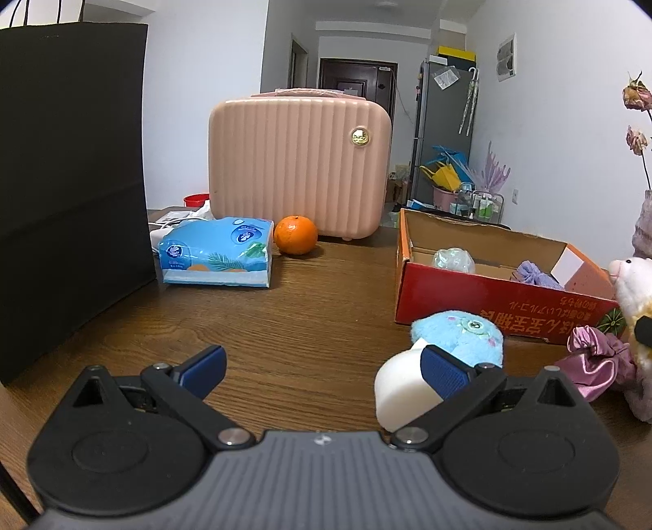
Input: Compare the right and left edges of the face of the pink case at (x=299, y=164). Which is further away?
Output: Left.
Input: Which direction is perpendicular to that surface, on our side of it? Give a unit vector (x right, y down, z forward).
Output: x=-0.13, y=0.41, z=-0.90
